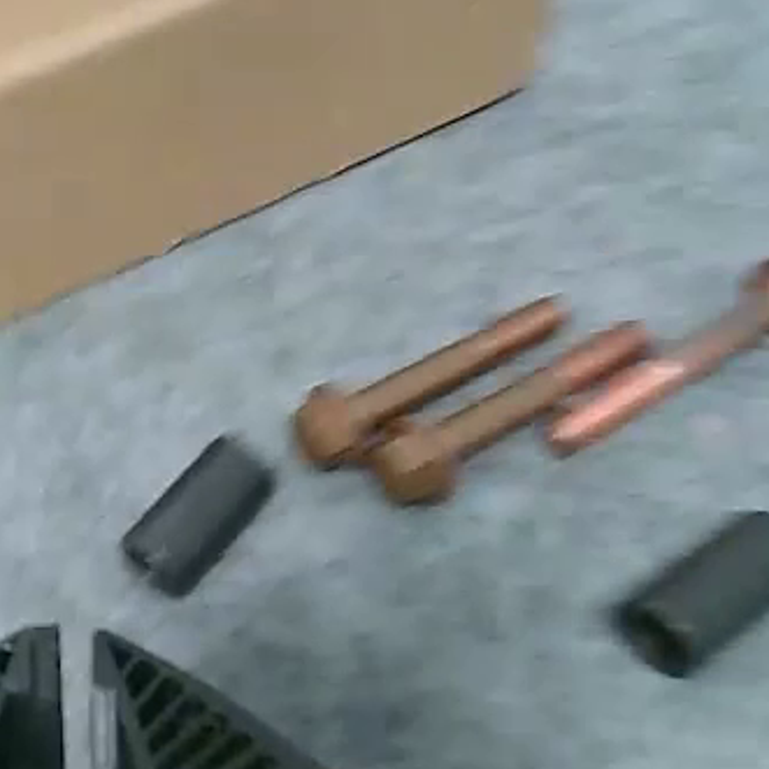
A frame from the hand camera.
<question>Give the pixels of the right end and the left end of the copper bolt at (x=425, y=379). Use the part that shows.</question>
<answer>(x=564, y=309) and (x=297, y=444)</answer>
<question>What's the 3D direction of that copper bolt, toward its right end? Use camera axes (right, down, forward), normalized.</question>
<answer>[0.75, -0.38, 0.55]</answer>
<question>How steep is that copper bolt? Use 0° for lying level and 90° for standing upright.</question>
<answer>8°</answer>
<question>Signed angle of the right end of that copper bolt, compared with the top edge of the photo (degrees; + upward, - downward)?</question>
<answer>27</answer>
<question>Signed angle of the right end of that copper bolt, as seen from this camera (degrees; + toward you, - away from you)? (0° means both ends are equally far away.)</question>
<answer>-36</answer>
